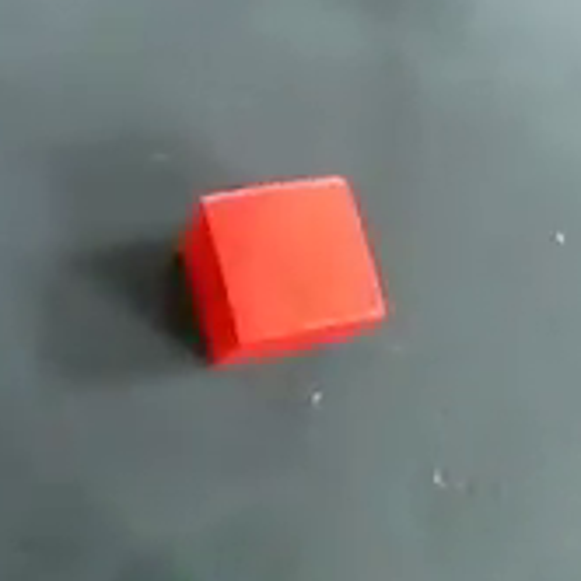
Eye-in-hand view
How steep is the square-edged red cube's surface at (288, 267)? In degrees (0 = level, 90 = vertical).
1 degree.
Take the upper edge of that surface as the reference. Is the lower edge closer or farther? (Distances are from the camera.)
Closer.
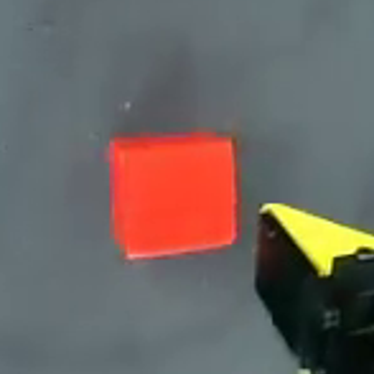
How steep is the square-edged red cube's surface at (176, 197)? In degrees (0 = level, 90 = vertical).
0 degrees.
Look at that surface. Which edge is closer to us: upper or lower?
Upper.
